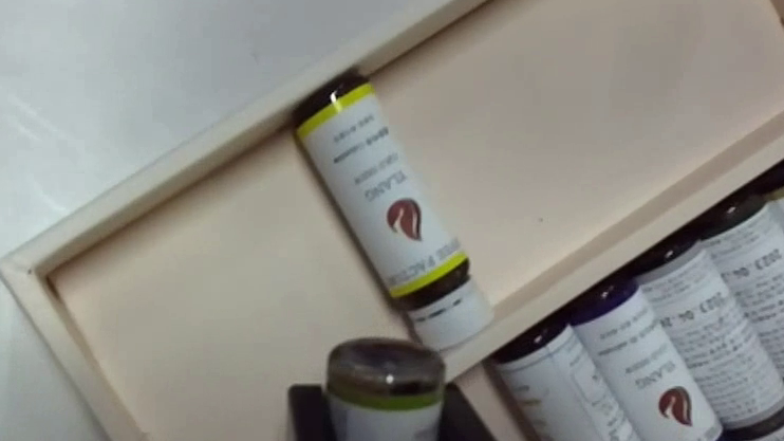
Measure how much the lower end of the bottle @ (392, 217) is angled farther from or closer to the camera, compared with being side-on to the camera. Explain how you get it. Ends: lower (459, 343); upper (323, 87)
Axis, upper to lower (right, down, forward): x=0.48, y=0.88, z=0.07
Result: 4 degrees farther from the camera.
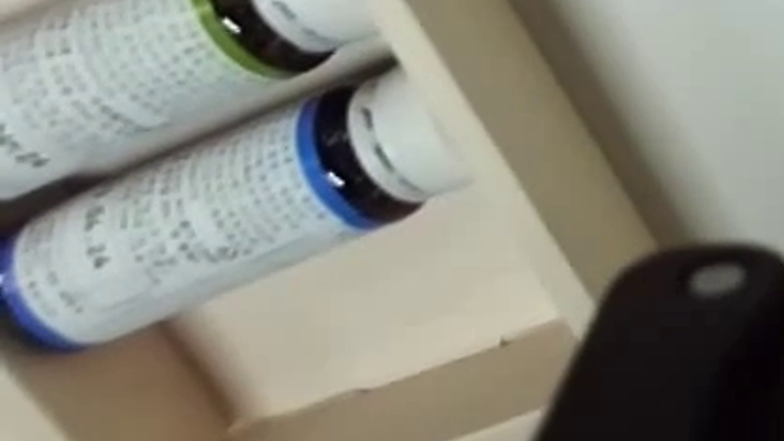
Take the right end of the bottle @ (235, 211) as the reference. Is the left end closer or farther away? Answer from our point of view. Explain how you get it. Ends: left (0, 322); right (434, 116)
Axis, right to left (right, down, forward): x=-0.74, y=0.37, z=0.57
Result: Farther away.
